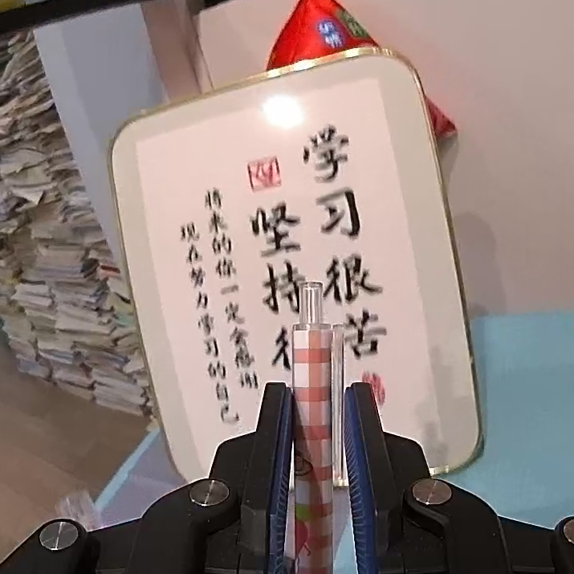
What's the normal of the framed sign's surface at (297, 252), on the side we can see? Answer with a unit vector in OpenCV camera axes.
x=-0.24, y=0.10, z=-0.97
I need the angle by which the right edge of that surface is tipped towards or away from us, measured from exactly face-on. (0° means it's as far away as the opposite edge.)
13° towards us
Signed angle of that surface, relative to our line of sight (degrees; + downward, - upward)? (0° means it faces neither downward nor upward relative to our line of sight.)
2
